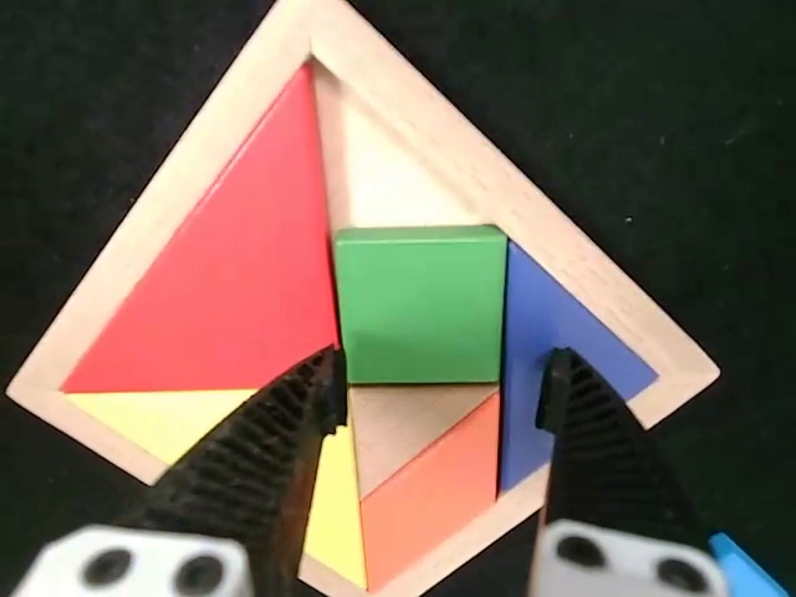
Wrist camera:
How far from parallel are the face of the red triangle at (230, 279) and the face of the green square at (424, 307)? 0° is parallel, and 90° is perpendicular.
1°.
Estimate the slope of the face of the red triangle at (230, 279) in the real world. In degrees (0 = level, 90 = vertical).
1°.
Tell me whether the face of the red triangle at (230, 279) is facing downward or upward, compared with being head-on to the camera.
Downward.
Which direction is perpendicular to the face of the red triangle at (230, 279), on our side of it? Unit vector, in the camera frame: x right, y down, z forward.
x=-0.04, y=0.43, z=-0.90
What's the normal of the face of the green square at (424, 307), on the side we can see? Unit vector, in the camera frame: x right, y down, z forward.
x=-0.04, y=0.42, z=-0.90
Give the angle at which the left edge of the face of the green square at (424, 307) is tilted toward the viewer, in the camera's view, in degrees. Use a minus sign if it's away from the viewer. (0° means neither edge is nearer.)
0
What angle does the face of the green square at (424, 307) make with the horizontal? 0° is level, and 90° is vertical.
1°.
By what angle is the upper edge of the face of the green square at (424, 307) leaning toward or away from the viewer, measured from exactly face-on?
26° toward the viewer.
